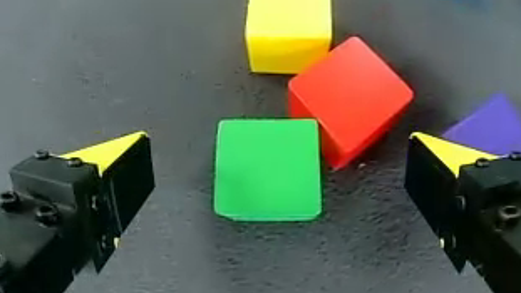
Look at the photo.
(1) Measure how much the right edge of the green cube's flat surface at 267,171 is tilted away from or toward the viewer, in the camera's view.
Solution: Toward the viewer by 5 deg.
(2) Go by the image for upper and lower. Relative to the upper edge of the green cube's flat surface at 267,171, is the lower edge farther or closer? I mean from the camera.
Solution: Closer.
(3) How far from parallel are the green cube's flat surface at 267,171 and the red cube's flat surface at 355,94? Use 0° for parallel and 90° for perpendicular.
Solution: 1 deg.
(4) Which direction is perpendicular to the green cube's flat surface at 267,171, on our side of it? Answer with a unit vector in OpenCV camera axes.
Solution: (-0.10, -0.23, -0.97)
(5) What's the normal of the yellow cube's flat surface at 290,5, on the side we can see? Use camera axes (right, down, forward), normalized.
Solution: (-0.09, -0.24, -0.97)
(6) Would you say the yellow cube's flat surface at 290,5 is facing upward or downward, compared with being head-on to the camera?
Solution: Upward.
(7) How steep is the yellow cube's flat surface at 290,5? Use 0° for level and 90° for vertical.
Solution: 1 deg.
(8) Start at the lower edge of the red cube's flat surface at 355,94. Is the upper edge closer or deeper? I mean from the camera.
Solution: Deeper.
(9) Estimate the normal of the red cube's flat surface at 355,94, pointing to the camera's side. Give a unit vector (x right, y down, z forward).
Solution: (-0.08, -0.24, -0.97)
